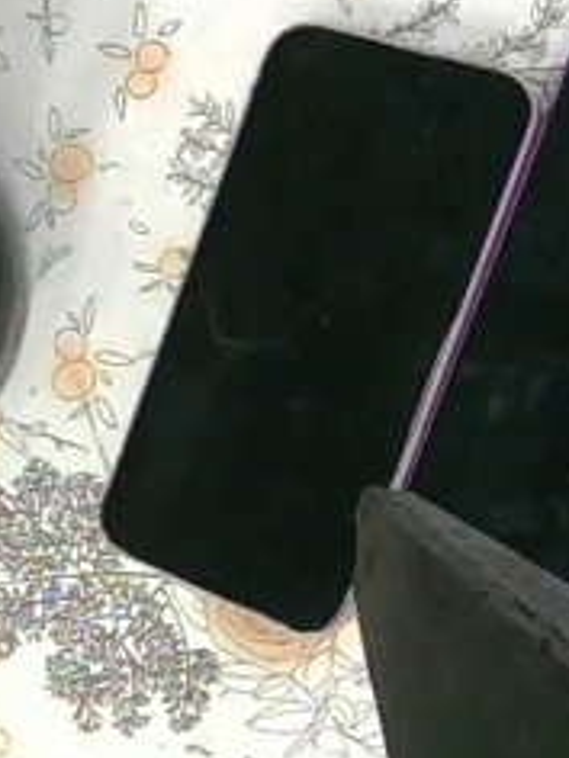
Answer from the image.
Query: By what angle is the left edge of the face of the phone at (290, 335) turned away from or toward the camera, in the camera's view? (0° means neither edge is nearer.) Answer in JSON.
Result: {"direction": "away", "degrees": 16}
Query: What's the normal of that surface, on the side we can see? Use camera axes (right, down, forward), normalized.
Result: [-0.27, -0.07, -0.96]
